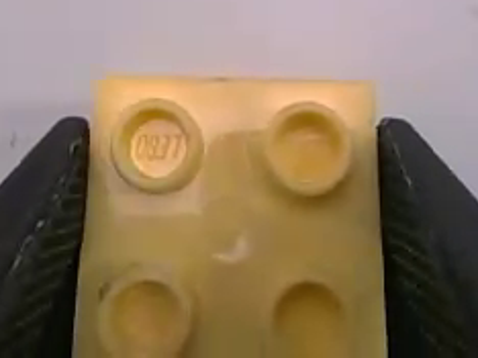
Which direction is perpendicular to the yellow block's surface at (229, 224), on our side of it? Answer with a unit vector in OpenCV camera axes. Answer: [-0.06, -0.02, -1.00]
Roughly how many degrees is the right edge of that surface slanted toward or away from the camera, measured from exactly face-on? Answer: toward the camera by 4°
